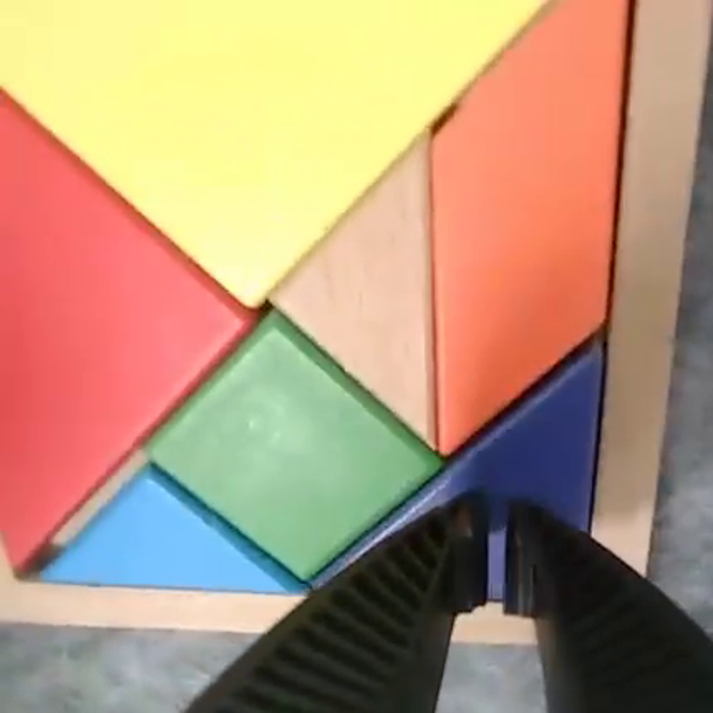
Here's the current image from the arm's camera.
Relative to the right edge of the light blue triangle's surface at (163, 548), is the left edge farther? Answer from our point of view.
yes
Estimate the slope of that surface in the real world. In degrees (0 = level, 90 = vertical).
4°
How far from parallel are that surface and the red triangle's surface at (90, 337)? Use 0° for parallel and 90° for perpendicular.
3°
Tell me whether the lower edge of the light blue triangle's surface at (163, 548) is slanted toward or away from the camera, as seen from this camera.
away
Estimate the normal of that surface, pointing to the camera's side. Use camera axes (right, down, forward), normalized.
[-0.32, 0.39, -0.86]
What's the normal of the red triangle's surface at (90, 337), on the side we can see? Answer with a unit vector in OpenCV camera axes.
[-0.31, 0.35, -0.88]
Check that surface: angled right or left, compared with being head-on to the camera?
left
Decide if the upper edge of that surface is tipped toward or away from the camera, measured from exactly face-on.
toward
